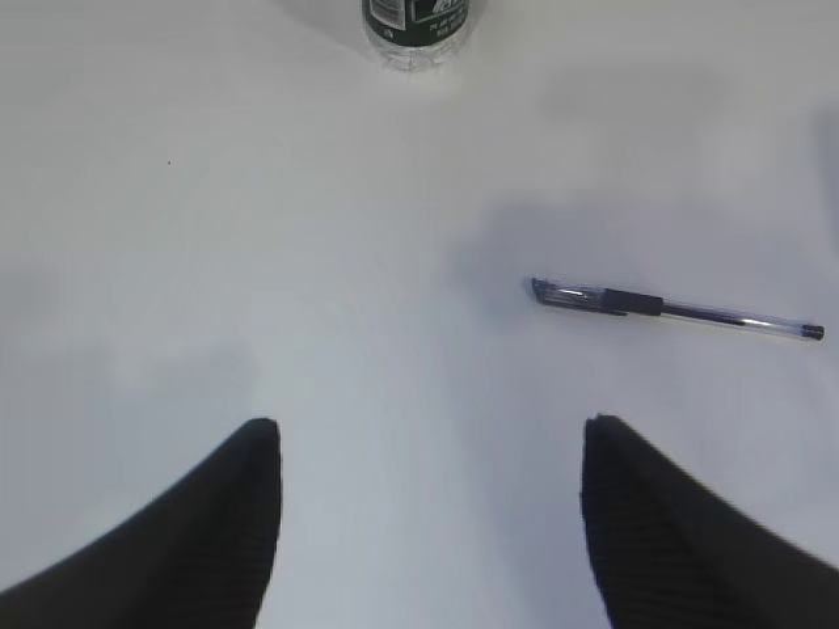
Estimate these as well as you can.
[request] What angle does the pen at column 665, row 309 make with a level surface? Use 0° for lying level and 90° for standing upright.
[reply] 3°
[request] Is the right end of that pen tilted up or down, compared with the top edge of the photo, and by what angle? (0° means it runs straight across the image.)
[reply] 8° down
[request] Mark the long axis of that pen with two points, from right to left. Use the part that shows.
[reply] column 824, row 331 and column 530, row 290
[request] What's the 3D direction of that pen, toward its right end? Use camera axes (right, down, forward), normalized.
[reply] [0.99, 0.14, 0.02]
